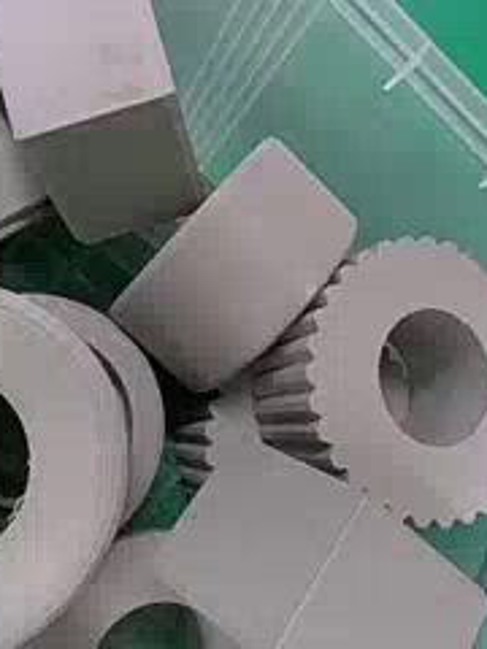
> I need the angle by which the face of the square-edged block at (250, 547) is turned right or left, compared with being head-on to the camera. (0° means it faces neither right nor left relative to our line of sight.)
left by 31°
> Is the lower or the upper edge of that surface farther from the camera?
the upper edge
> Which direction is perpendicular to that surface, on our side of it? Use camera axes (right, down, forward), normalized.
(-0.47, -0.67, -0.57)
